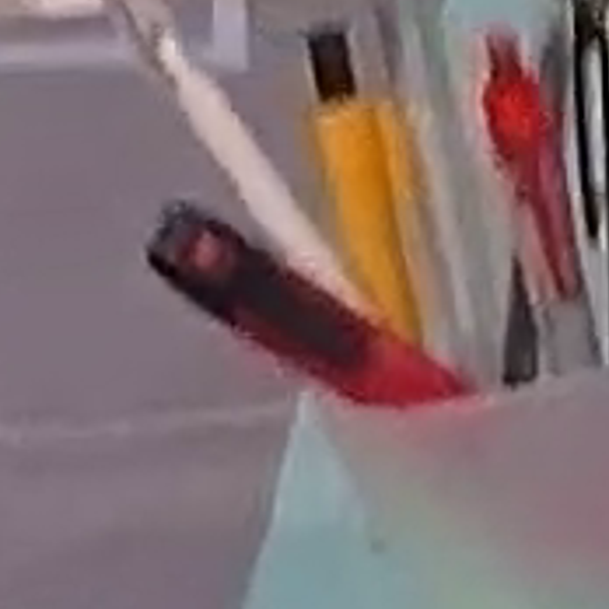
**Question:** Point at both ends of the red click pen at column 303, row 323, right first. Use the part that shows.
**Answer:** column 456, row 415 and column 152, row 230

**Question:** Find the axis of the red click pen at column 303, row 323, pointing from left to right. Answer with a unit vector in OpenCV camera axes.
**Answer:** (0.79, 0.48, 0.38)

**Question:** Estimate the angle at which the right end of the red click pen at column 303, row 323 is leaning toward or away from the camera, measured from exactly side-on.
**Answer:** away from the camera by 23 degrees

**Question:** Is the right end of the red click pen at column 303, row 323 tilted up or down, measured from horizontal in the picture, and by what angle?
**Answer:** down by 31 degrees

